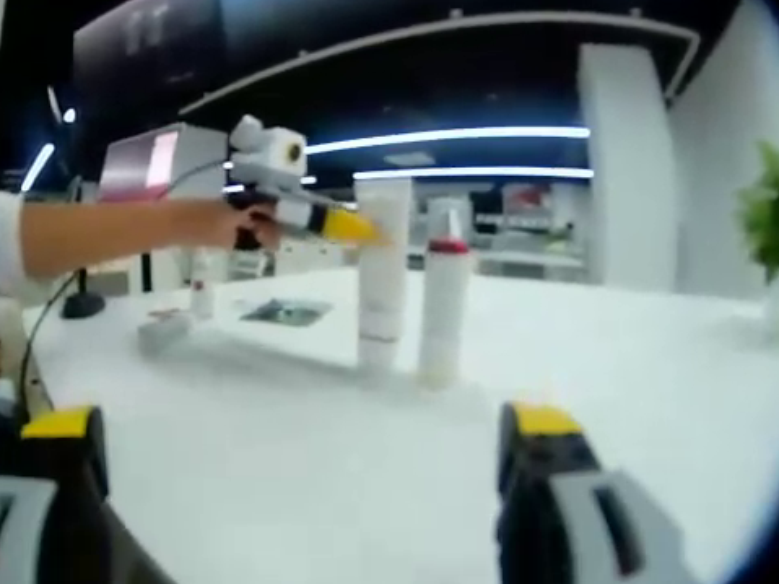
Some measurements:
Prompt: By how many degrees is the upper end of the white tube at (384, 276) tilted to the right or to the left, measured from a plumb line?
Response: 3 degrees right.

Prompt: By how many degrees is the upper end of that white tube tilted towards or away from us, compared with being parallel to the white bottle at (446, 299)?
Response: 0 degrees.

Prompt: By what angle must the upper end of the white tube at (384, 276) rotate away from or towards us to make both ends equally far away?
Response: Turn it 6 degrees away from us.

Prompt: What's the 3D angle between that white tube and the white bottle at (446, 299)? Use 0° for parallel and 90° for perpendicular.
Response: 3 degrees.

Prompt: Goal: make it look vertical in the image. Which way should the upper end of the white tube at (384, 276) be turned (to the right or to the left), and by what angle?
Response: Turn it 5 degrees left.

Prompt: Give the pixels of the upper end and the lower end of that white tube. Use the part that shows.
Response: (391, 178) and (373, 374)

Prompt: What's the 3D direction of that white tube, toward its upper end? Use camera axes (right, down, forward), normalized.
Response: [0.10, -0.99, -0.14]

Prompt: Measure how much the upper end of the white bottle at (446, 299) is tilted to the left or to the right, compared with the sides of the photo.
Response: 5 degrees right.

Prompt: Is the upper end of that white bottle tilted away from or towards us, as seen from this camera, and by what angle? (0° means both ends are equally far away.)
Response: 10 degrees towards.

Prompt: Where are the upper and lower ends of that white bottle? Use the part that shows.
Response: (449, 210) and (435, 388)

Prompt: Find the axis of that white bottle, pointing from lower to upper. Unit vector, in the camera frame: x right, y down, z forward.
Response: [0.05, -0.99, -0.15]

